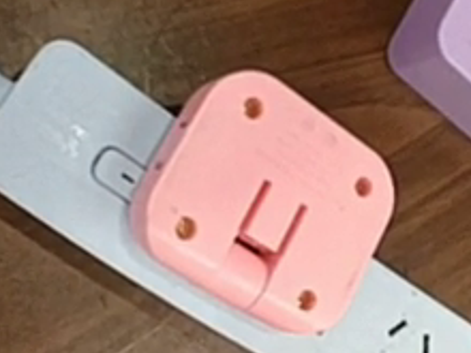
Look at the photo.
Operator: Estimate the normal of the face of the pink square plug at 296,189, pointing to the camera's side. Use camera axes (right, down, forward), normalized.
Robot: (0.39, -0.01, -0.92)
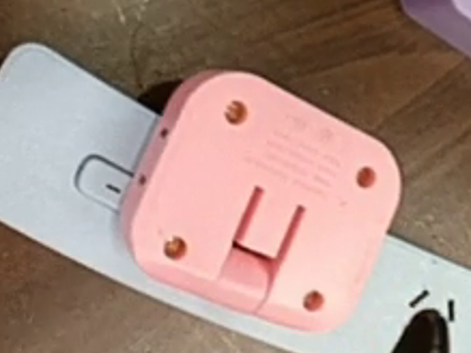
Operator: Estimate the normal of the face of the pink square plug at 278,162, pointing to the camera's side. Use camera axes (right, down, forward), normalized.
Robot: (0.32, 0.17, -0.93)
